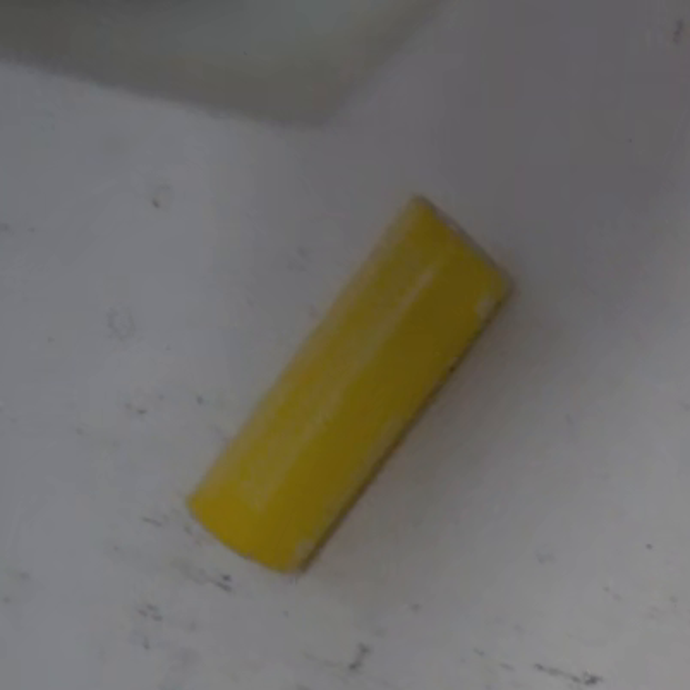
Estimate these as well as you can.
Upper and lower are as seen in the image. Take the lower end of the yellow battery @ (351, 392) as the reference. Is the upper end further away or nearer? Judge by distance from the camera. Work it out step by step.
Ends: upper (466, 236); lower (233, 549)
Axis, lower to upper (right, down, forward): (0.61, -0.79, -0.13)
Result: nearer

